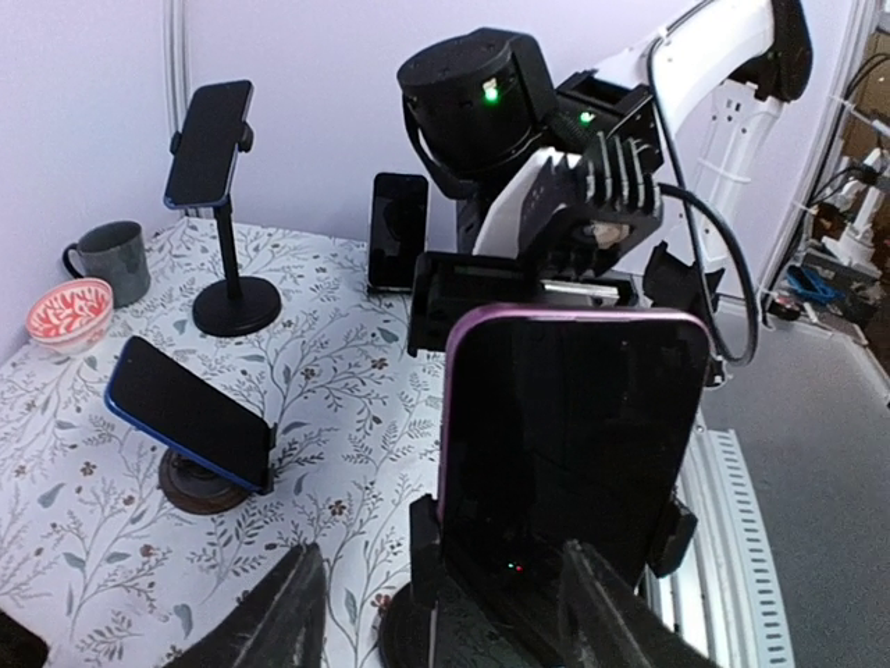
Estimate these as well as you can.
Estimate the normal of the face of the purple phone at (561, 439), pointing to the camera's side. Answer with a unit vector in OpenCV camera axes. x=0.08, y=0.31, z=-0.95
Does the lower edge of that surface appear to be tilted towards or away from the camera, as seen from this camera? away
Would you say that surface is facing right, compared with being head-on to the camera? yep
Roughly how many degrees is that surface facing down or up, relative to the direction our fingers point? 8° up
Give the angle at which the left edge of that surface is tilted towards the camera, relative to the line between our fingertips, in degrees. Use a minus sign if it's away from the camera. 4
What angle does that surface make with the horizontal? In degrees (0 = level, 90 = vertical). 70°
